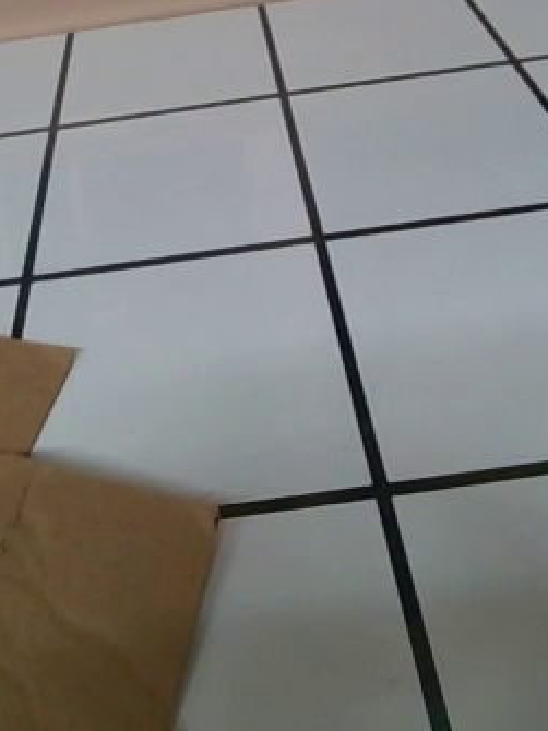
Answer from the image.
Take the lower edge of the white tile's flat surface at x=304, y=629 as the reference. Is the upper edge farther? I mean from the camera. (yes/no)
Yes
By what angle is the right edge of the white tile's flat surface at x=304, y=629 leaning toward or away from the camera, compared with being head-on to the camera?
Toward by 4°
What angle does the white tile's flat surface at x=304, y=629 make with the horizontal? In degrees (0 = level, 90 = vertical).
0°
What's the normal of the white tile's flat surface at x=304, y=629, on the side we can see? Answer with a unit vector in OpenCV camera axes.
(-0.09, -0.68, -0.73)
